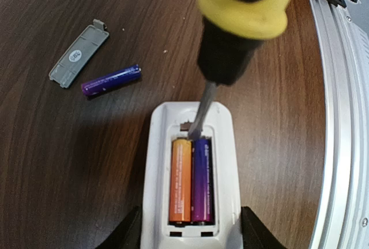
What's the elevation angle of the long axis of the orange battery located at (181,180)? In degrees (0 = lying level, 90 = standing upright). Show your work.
Ends: upper (183,138); lower (180,222)
Axis, lower to upper (right, down, forward): (0.03, -0.84, 0.55)
Up: (0.12, -0.21, -0.97)
Result: 20°
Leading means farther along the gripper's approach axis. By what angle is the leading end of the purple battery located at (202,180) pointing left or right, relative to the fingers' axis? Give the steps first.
Ends: upper (203,138); lower (200,223)
Axis, lower to upper (right, down, forward): (0.07, -0.84, 0.54)
Fingers: (0.03, -0.45, 0.89)
Result: 3° right
